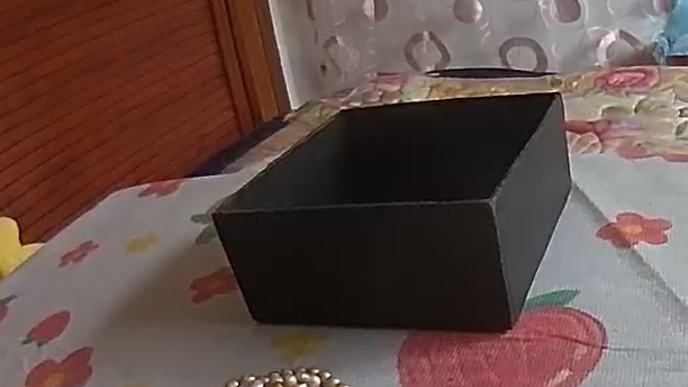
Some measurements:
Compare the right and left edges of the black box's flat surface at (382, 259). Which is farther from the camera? the left edge
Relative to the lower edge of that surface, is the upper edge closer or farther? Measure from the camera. closer
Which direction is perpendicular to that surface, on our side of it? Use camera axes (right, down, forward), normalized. (-0.43, 0.44, -0.79)
